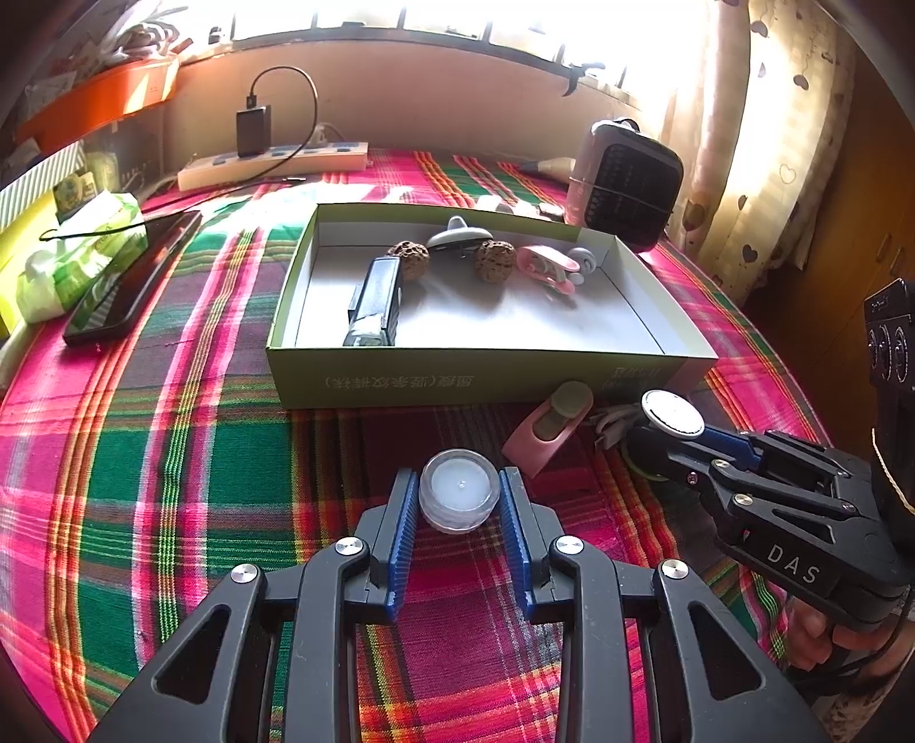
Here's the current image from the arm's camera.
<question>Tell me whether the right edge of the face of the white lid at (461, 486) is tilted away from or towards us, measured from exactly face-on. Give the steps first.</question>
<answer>Normal (right, down, forward): x=0.13, y=-0.64, z=-0.75
Result: Away from us.</answer>
